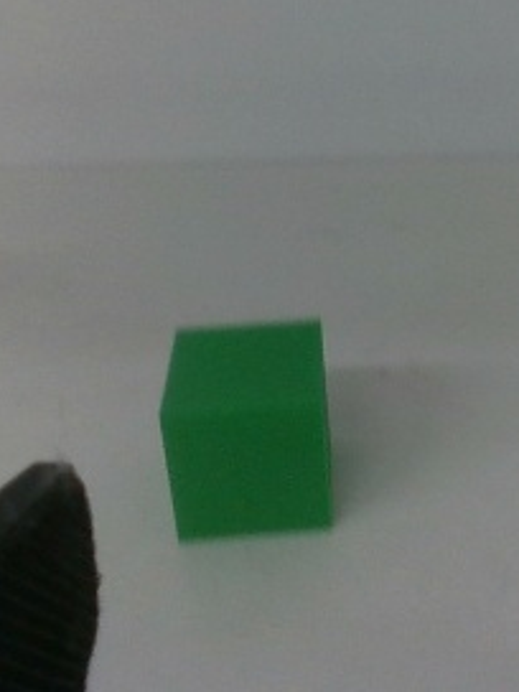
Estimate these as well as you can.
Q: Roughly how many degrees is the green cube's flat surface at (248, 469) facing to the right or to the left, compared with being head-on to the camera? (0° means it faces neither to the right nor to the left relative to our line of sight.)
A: 1 deg to the right
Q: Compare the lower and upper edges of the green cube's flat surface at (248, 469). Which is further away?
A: The lower edge
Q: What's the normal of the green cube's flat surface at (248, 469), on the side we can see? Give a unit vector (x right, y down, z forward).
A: (0.02, 0.51, -0.86)
